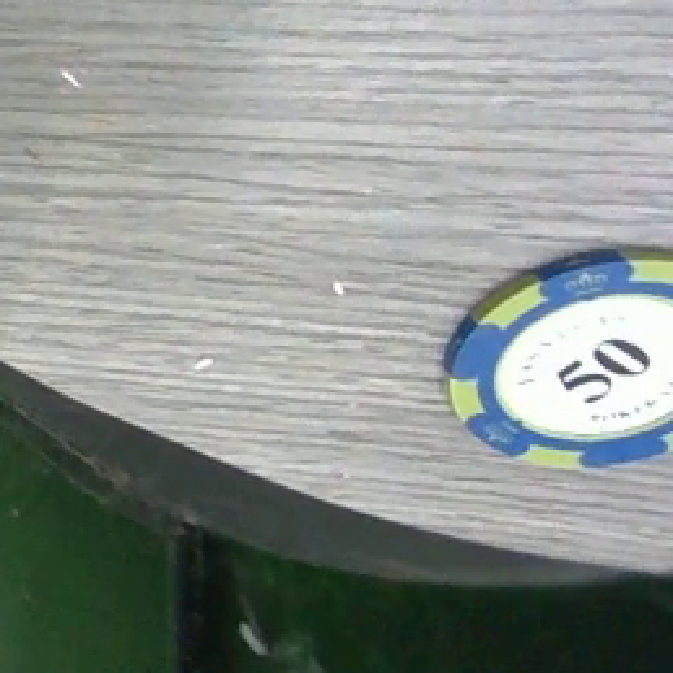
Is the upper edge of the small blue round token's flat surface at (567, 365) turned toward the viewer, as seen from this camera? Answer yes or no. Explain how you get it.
Normal (right, down, forward): [0.28, 0.56, -0.78]
Result: Yes
